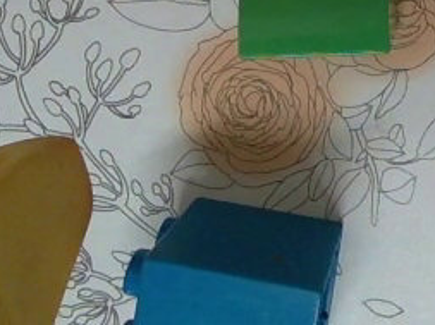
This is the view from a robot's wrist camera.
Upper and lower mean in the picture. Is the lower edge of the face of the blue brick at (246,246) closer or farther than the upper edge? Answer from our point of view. closer
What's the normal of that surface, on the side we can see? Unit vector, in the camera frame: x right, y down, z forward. [0.11, -0.92, -0.37]
